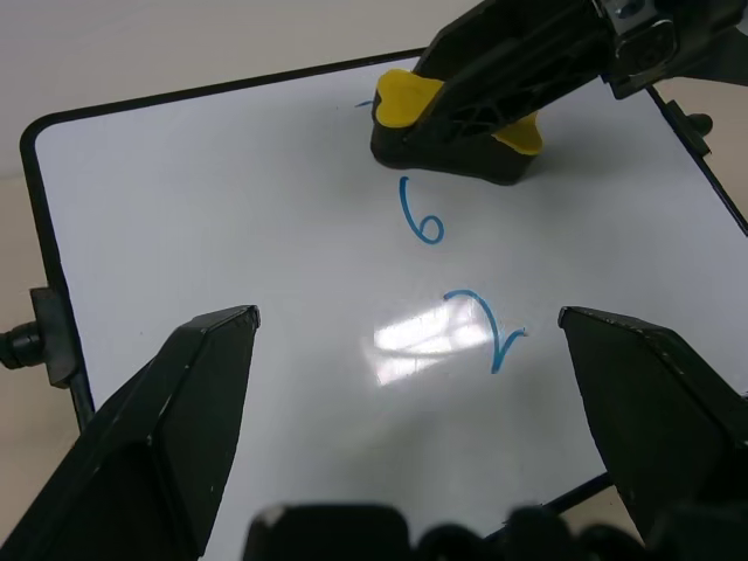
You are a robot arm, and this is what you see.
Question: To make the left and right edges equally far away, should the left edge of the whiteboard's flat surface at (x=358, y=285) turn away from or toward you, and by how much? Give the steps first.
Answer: Normal (right, down, forward): (0.15, -0.35, -0.93)
Result: turn it away from me by 7 deg

